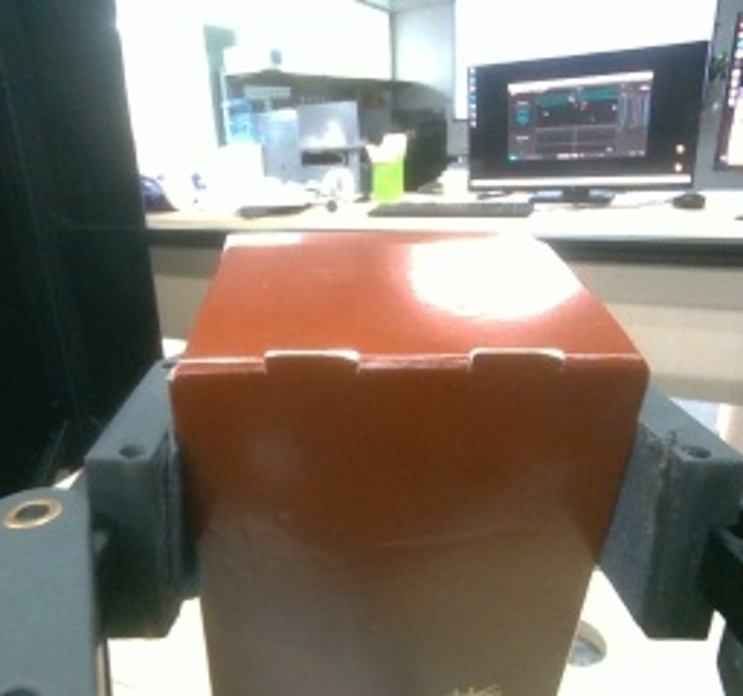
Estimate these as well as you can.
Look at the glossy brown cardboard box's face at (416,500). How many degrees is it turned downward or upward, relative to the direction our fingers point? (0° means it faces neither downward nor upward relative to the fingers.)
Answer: 6° down.
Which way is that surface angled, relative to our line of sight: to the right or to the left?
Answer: Right.
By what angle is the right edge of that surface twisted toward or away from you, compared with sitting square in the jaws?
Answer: 2° away.
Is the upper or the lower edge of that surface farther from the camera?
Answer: Lower.
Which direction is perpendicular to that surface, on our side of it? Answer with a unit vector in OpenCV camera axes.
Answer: [0.10, 0.40, -0.91]
